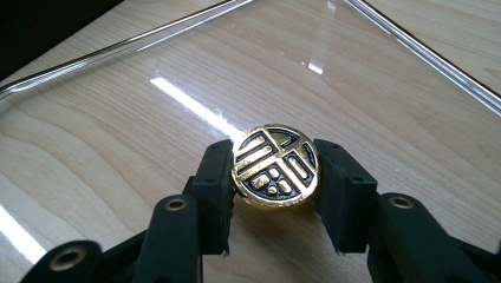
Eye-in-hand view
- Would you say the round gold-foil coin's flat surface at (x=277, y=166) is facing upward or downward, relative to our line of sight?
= upward
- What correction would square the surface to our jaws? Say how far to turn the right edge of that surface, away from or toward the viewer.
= turn it away from the viewer by 4 degrees
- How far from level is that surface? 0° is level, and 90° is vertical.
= 7 degrees
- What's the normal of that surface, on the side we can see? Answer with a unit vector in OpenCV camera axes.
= x=-0.06, y=-0.57, z=-0.82
